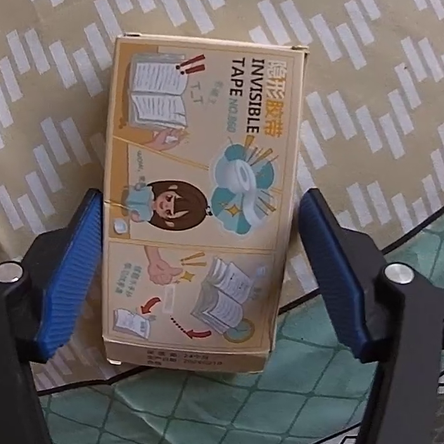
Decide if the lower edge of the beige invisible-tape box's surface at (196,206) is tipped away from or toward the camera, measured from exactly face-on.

away from the camera

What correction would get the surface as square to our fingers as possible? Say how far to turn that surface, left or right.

turn it 2° right

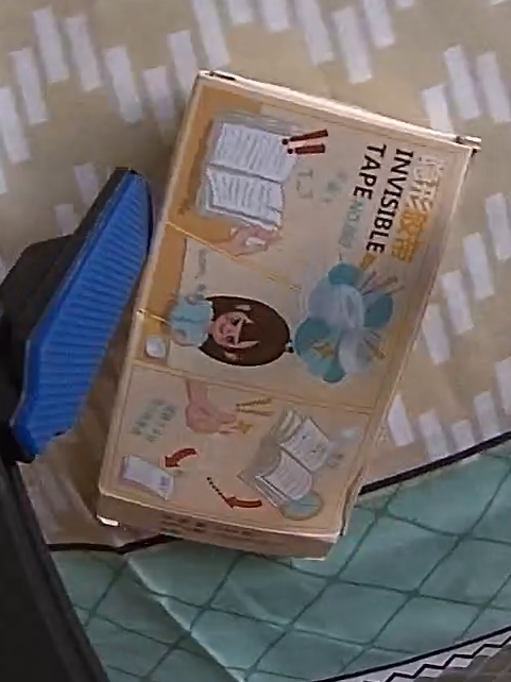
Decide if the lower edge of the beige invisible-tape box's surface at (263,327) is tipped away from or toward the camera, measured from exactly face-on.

away from the camera

